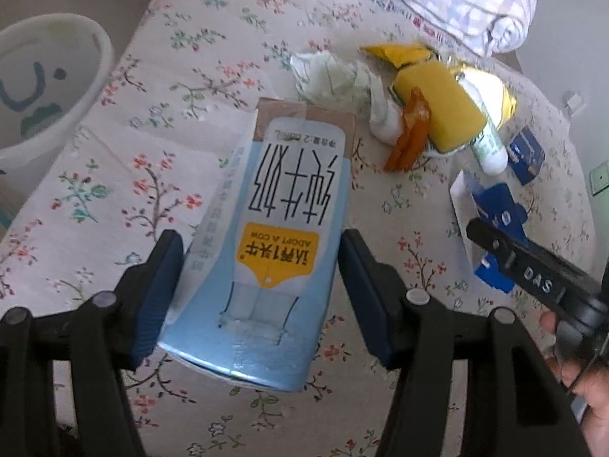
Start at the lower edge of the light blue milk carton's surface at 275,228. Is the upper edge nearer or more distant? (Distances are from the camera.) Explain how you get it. Normal (right, down, forward): (0.03, -0.38, -0.92)
Result: more distant
